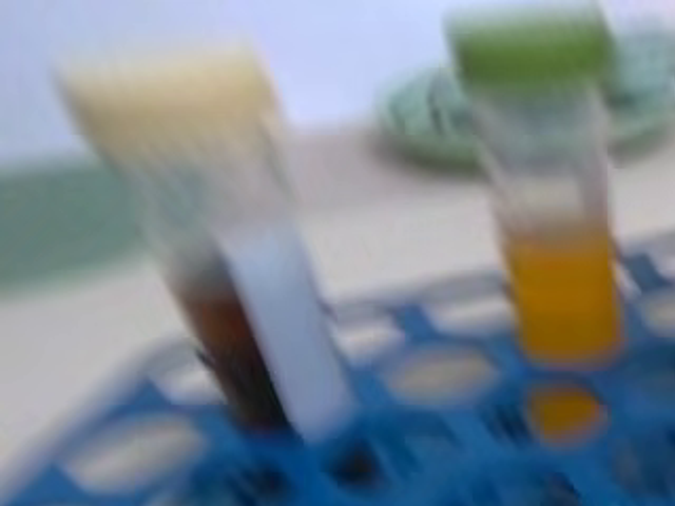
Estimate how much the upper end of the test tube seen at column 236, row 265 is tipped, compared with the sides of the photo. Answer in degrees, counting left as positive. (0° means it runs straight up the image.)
22
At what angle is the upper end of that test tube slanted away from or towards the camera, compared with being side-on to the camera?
Towards the camera by 19 degrees.
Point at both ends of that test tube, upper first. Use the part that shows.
column 151, row 55 and column 308, row 443
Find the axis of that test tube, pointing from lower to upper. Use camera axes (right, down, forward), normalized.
[-0.24, -0.91, -0.33]
